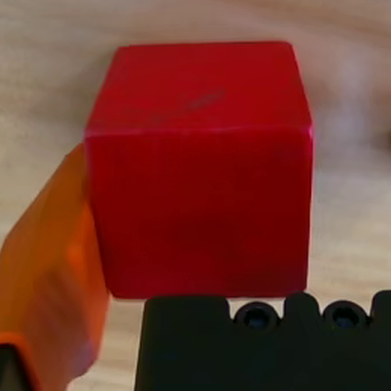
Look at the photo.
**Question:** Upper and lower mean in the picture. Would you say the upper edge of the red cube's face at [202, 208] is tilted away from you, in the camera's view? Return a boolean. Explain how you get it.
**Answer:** Normal (right, down, forward): [-0.06, 0.53, -0.84]
Result: False

